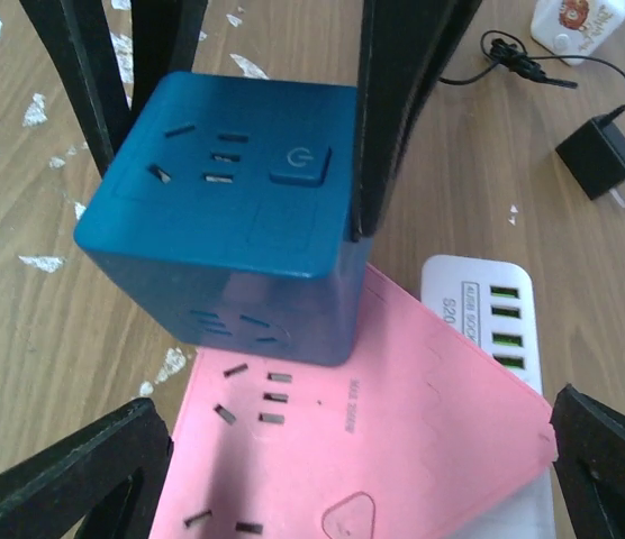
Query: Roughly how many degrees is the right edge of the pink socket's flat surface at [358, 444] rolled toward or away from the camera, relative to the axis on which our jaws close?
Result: 0 deg.
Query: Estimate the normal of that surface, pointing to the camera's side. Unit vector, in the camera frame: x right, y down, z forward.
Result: [-0.10, -0.47, -0.88]
